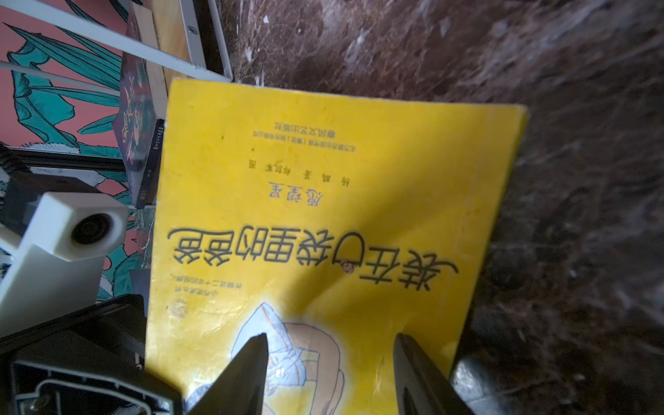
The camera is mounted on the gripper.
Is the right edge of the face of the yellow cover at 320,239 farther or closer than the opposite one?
closer

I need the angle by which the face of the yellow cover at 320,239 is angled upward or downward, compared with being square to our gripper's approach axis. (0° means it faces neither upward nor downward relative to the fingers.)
20 deg upward

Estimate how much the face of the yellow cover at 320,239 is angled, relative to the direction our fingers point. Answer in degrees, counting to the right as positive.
-8

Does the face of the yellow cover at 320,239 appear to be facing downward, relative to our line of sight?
yes

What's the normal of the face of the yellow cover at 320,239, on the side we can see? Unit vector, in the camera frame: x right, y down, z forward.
(-0.11, 0.09, -0.99)

